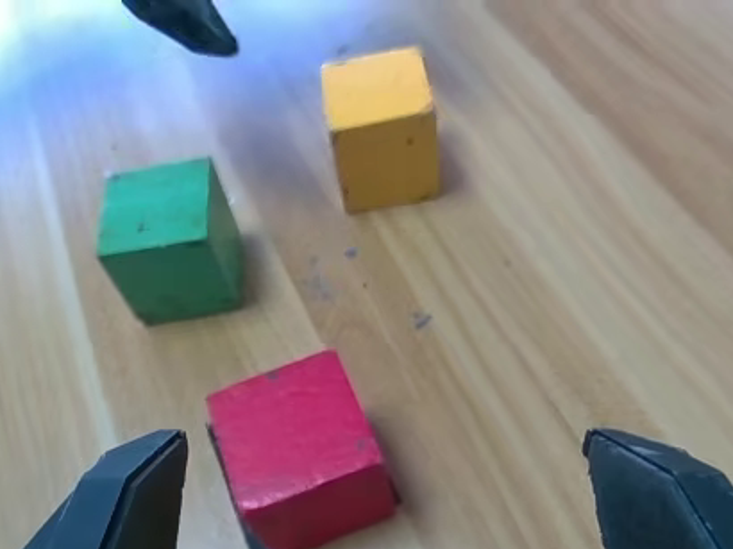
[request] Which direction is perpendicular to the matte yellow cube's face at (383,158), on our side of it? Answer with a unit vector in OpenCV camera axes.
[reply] (0.10, 0.71, -0.69)
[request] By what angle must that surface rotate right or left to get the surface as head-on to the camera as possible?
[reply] Turn it left by 8 degrees.
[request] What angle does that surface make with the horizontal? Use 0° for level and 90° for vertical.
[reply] 88 degrees.
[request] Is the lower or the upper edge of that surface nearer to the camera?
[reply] The upper edge.
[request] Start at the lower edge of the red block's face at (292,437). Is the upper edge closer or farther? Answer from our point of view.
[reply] Farther.
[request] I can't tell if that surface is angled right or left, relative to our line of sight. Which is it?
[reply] Left.
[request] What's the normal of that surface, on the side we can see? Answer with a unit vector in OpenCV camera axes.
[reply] (-0.11, -0.64, -0.76)
